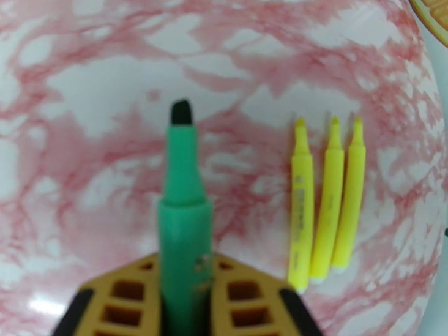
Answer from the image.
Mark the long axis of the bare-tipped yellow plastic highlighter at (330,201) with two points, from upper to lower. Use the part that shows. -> (334,117) and (315,282)
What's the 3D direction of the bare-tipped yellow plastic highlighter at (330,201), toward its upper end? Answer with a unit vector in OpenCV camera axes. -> x=0.13, y=-0.99, z=0.11
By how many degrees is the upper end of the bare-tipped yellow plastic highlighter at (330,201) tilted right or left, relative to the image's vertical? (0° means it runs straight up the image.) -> 7 degrees right
